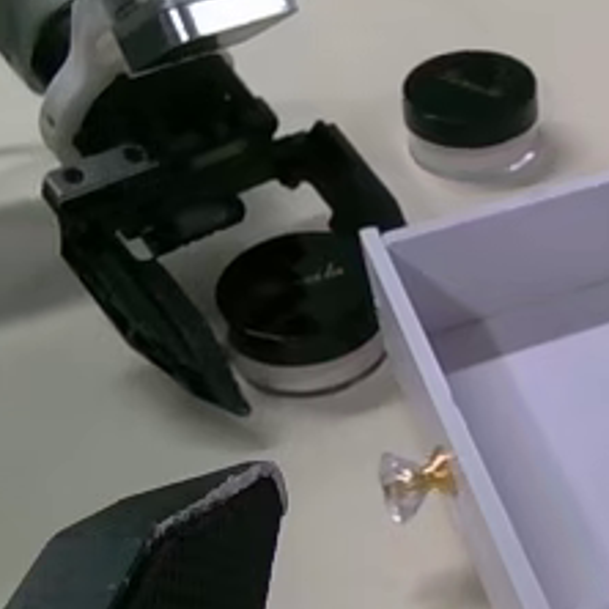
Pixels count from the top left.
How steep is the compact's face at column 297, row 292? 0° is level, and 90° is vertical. 5°
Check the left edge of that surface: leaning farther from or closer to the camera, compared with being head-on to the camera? farther from the camera
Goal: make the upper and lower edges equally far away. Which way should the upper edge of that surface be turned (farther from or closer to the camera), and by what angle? turn it 48° closer to the camera
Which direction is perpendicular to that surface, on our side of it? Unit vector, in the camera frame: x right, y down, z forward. [-0.22, -0.71, -0.67]
